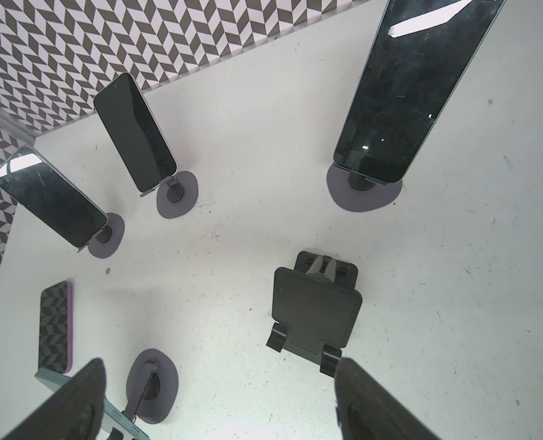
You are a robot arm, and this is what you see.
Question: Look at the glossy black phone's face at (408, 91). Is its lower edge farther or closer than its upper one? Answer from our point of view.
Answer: farther

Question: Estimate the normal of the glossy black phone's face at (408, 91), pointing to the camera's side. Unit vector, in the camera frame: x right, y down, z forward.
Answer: x=-0.44, y=0.51, z=-0.74

